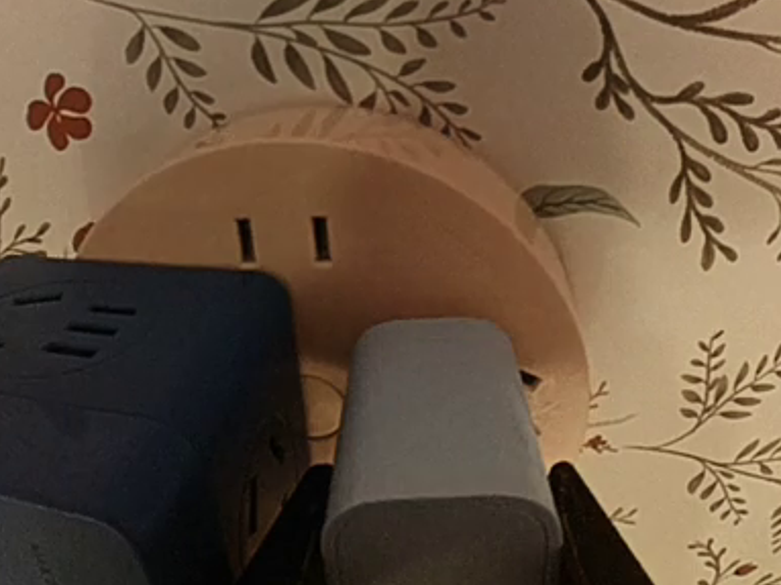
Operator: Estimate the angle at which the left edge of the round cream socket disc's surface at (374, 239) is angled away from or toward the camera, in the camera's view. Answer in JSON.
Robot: {"direction": "away", "degrees": 5}
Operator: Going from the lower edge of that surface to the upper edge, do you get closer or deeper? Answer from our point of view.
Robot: closer
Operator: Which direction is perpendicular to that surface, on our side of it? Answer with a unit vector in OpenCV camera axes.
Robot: (-0.07, 0.40, -0.91)
